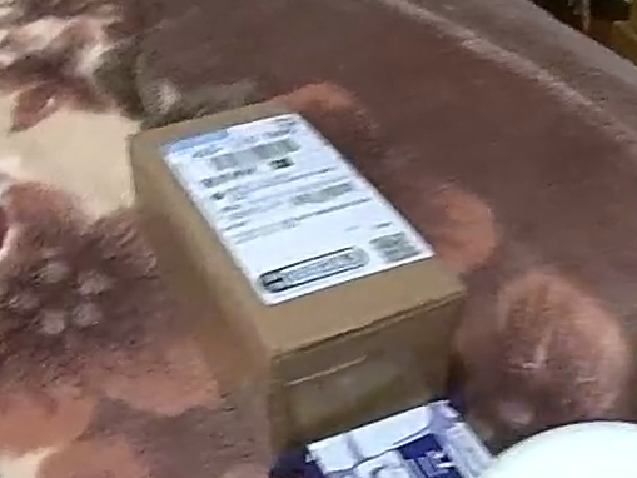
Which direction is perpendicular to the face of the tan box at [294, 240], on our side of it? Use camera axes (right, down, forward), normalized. [0.01, -0.77, -0.64]
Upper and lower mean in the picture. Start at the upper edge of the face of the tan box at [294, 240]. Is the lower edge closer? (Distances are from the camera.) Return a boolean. true
